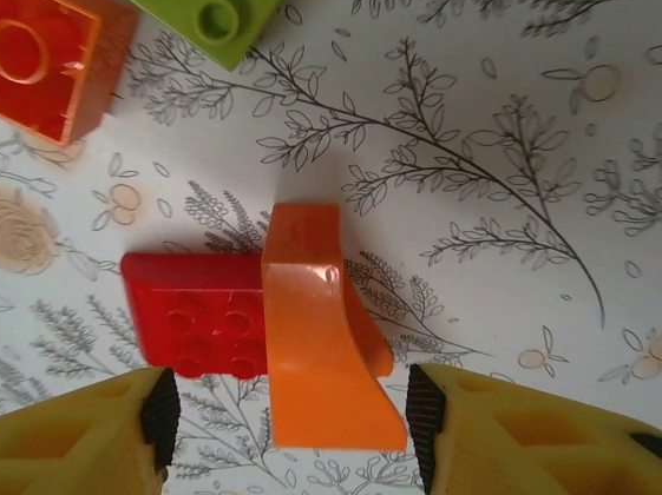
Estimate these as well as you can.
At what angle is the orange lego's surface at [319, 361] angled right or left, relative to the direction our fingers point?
left by 5 degrees
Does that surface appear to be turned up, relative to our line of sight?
no
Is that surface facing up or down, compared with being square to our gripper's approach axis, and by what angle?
0 degrees
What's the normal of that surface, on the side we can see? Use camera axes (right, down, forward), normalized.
[0.01, 0.49, -0.87]
